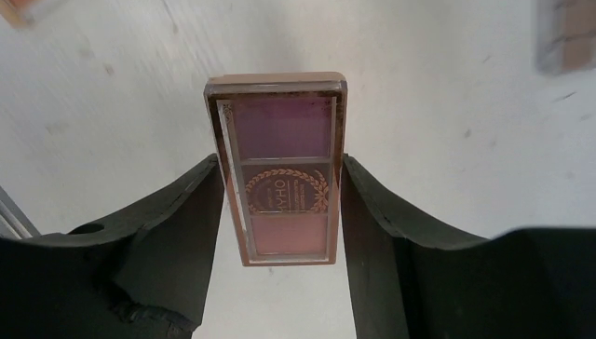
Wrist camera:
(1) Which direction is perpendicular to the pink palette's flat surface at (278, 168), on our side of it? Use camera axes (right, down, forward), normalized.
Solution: (0.00, 0.68, -0.73)
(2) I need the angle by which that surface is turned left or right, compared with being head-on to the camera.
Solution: 3 deg left
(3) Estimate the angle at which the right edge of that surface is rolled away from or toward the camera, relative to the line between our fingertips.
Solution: 1 deg away
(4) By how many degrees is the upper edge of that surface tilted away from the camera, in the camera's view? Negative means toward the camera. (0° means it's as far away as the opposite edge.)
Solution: -43
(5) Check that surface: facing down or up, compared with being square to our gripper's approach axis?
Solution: Up
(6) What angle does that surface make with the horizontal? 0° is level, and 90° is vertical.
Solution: 16 deg
